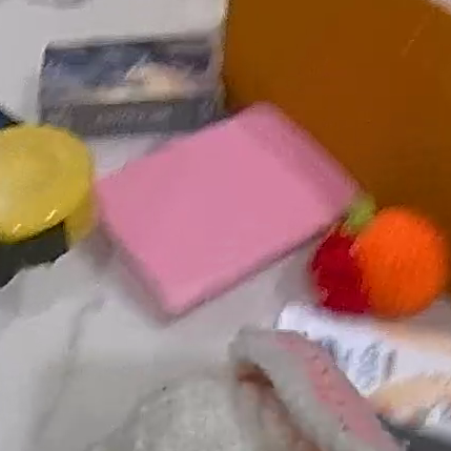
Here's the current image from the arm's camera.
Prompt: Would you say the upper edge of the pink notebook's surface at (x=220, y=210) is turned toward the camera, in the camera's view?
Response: No.

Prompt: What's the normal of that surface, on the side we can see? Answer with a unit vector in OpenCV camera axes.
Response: (0.11, -0.63, -0.77)

